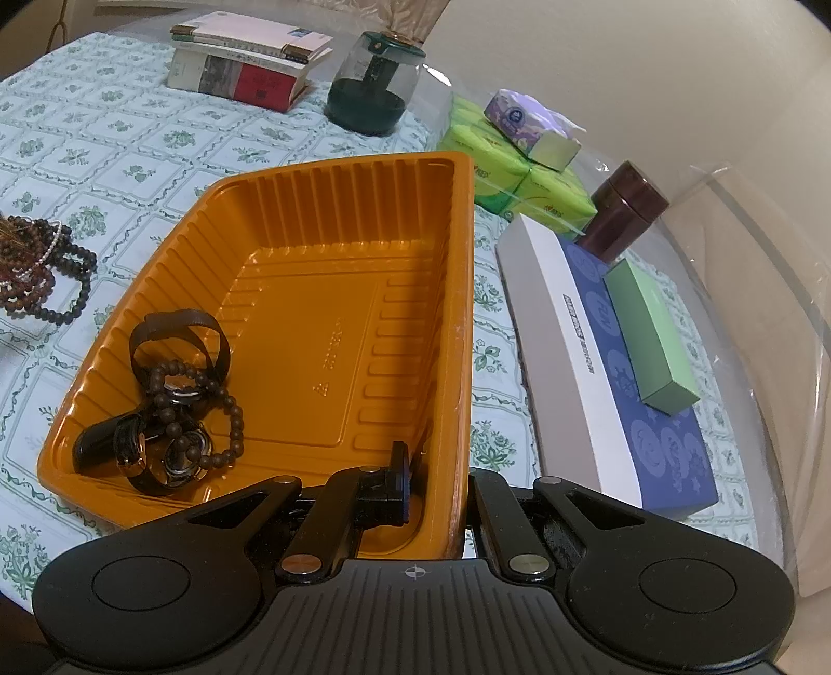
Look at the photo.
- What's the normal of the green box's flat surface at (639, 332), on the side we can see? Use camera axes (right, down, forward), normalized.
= x=-0.84, y=-0.37, z=-0.39
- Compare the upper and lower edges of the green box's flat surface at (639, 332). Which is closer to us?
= the lower edge
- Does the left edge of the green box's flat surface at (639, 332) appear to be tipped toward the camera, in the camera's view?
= no
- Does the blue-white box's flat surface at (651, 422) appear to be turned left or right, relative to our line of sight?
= right
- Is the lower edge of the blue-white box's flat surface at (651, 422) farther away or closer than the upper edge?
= closer
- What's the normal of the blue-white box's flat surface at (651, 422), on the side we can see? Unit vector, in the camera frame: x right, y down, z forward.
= x=0.45, y=-0.55, z=-0.70
